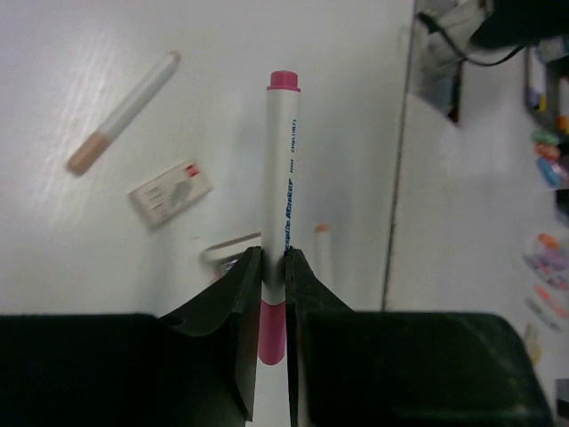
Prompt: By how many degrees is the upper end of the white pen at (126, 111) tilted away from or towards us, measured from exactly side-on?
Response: Away from us by 26 deg

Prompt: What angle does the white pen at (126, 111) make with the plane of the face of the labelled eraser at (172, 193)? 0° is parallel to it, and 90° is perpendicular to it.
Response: 3 deg

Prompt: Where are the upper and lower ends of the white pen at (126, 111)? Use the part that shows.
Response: (179, 54) and (72, 171)

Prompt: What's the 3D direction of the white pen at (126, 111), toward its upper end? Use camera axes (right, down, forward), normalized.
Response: (0.42, -0.80, 0.43)

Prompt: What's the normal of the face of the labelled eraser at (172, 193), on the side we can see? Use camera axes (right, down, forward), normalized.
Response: (0.57, -0.08, -0.82)

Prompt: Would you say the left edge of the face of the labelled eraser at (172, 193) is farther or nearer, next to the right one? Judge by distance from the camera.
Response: Nearer

